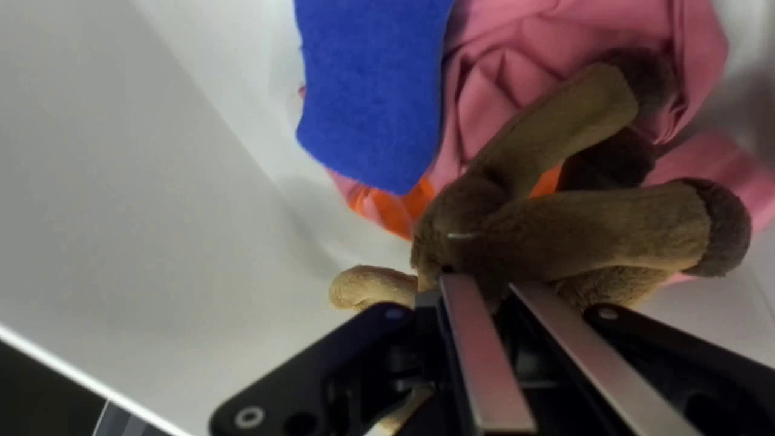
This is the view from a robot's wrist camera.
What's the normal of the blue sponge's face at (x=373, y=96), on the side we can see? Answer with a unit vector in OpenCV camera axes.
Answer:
x=-0.32, y=0.54, z=-0.78
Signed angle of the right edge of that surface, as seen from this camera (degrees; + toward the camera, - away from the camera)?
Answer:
21
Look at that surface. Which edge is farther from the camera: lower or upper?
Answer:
the lower edge
